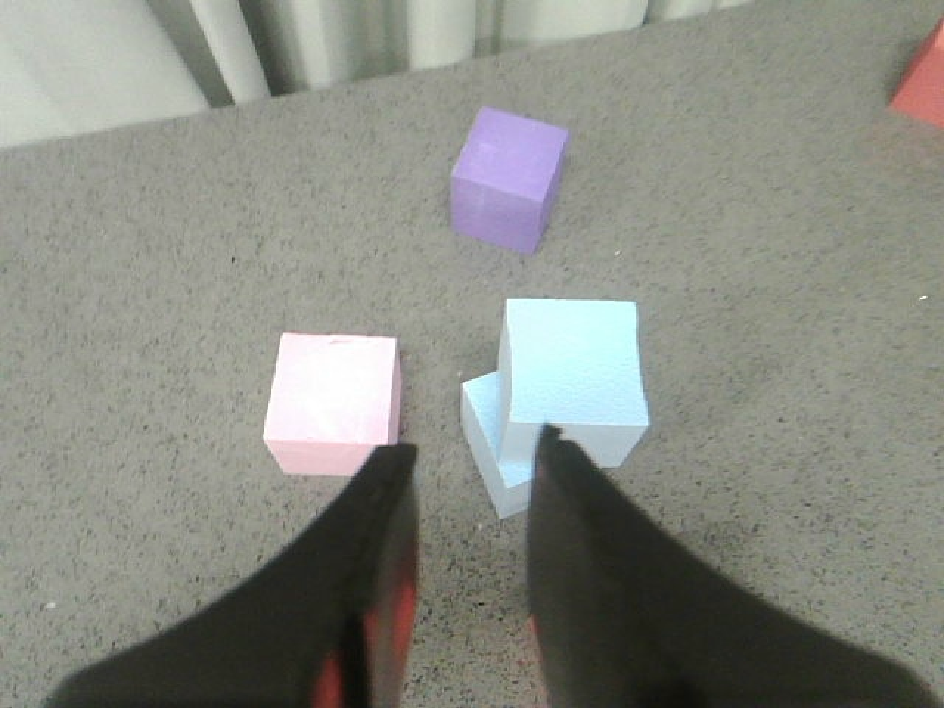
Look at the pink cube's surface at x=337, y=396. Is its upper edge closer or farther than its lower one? Farther
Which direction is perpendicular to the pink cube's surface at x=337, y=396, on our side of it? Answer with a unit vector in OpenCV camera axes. x=0.02, y=-0.44, z=-0.90
